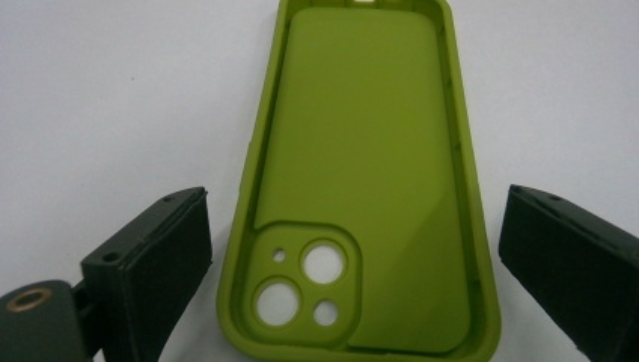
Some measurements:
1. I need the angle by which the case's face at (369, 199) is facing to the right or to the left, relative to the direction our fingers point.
1 degree to the left.
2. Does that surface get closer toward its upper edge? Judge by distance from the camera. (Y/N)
N
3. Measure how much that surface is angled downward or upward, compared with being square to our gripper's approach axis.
43 degrees upward.
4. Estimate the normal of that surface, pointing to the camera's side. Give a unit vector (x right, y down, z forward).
x=-0.01, y=-0.44, z=-0.90
